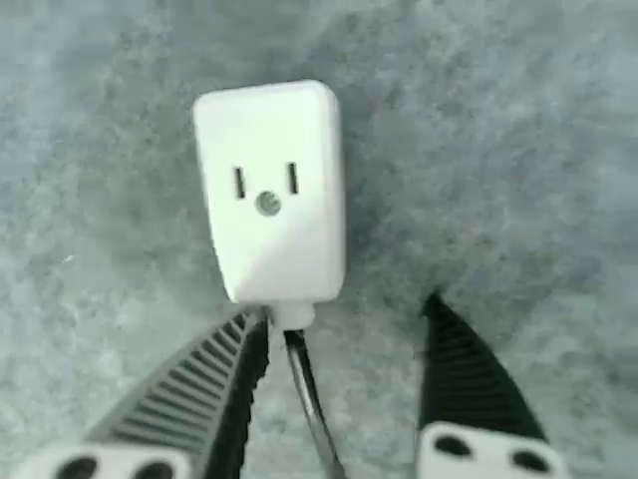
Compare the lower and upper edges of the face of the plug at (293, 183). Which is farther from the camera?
lower
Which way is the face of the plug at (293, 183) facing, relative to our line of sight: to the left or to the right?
left
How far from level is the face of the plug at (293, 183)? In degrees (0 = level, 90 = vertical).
2 degrees
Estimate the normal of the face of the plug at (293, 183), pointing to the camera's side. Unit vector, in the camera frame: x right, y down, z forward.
(-0.18, 0.27, -0.95)
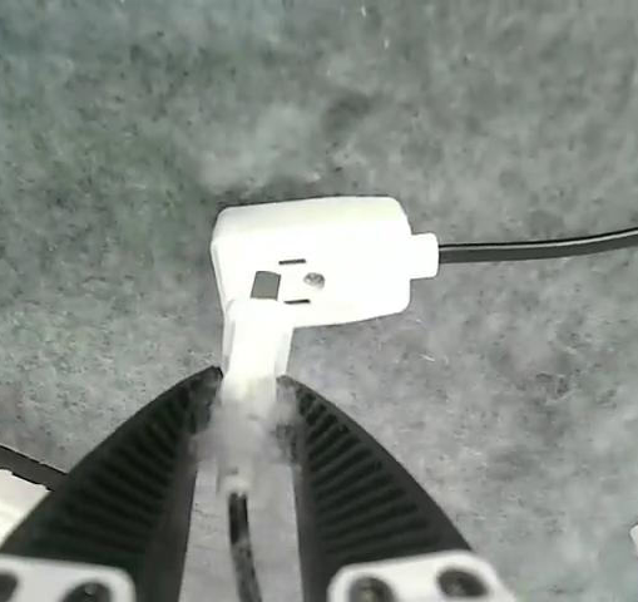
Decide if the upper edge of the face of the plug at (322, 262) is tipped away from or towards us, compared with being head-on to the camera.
towards
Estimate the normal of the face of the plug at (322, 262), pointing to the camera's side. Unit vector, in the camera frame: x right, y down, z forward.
(0.10, 0.50, -0.86)
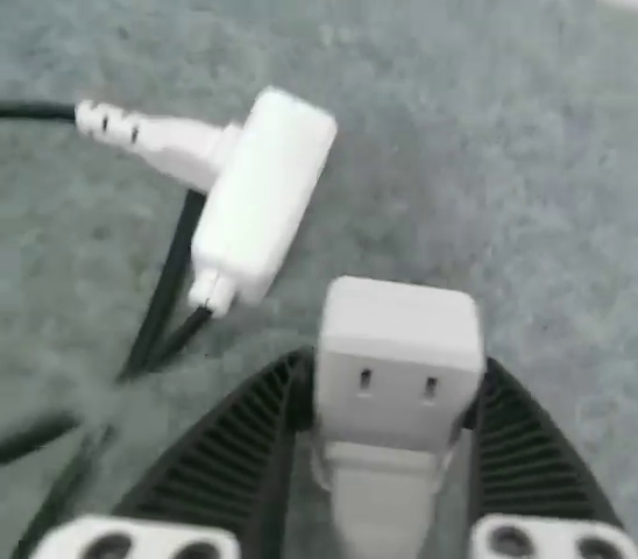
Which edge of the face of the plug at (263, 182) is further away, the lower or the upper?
upper
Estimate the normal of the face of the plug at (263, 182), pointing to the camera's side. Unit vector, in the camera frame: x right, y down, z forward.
(0.28, -0.27, -0.92)
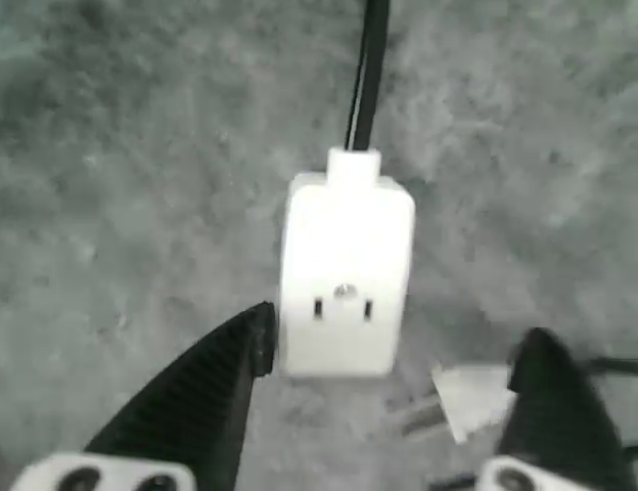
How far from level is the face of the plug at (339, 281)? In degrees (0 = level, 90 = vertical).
4 degrees
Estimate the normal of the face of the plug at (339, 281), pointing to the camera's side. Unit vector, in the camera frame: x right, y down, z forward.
(0.03, 0.38, -0.92)
